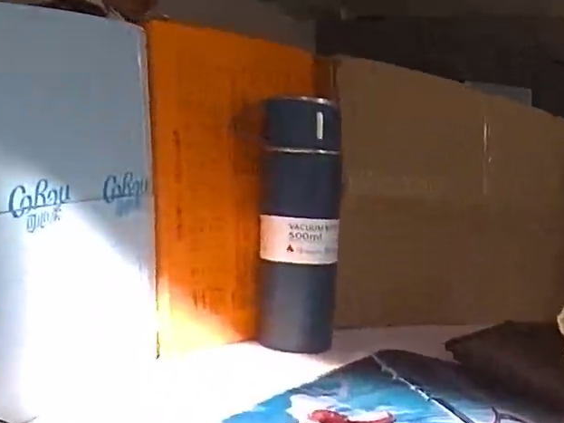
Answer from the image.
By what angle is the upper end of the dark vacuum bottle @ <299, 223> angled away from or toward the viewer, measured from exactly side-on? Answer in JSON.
{"direction": "toward", "degrees": 6}
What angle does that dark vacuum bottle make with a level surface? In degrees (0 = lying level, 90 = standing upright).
88°
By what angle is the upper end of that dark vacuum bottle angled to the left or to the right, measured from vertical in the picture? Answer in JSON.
{"direction": "right", "degrees": 2}
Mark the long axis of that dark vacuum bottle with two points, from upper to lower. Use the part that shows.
<302, 96> and <293, 351>
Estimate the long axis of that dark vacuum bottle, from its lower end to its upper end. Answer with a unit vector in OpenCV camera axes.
[0.04, -1.00, -0.08]
